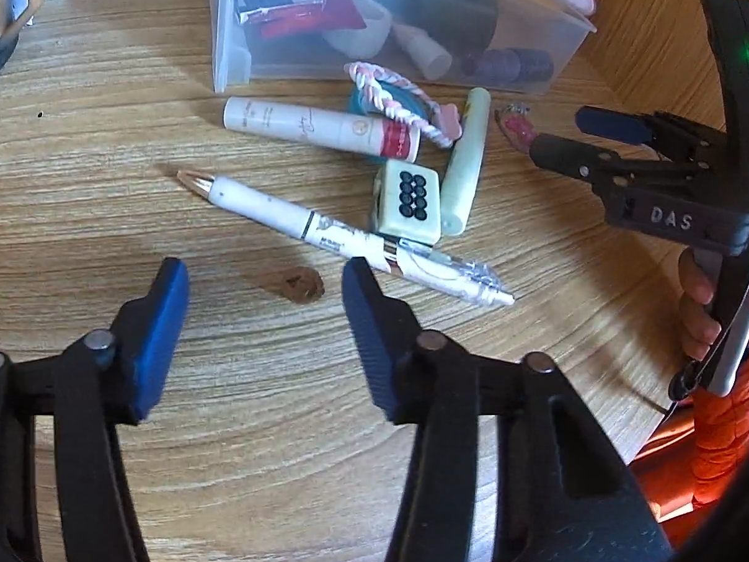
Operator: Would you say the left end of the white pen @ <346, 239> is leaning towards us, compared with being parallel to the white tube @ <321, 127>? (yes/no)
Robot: yes
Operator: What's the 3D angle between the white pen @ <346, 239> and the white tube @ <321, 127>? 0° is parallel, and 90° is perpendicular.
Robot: 12°
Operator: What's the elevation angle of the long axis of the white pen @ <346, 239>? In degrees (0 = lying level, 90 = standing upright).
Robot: 1°
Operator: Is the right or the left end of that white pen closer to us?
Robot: left
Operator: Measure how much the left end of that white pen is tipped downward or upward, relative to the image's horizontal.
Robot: up by 20°
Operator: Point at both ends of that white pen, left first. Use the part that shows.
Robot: <177, 174> and <515, 297>
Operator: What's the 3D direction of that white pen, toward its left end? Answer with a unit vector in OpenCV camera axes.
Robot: [-0.92, -0.33, -0.23]
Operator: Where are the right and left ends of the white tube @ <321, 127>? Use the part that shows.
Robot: <418, 144> and <223, 112>
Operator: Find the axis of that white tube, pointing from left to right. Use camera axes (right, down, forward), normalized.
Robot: [0.98, 0.20, 0.08]
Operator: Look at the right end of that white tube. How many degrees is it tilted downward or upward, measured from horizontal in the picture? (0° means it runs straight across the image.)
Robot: down by 9°
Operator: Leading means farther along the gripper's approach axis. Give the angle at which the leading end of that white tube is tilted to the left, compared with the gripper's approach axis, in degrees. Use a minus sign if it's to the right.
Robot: 72
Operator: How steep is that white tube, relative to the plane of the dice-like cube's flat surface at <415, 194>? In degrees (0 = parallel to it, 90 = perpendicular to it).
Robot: 13°
